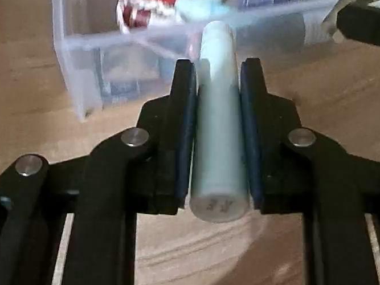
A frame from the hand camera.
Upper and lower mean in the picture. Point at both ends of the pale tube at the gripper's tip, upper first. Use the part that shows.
[216, 21] and [220, 222]
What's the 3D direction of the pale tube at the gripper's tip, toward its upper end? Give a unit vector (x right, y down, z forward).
[0.05, -0.76, 0.65]
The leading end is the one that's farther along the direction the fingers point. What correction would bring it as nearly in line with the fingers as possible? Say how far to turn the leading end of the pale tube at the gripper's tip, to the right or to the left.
0 deg.
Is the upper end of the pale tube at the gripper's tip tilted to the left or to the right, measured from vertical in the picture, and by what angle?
1 deg left.
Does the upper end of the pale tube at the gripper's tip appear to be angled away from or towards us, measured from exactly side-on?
Away.
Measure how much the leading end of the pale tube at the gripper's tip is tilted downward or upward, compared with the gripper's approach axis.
8 deg up.
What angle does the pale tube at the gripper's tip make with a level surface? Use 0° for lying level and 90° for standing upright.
15 deg.
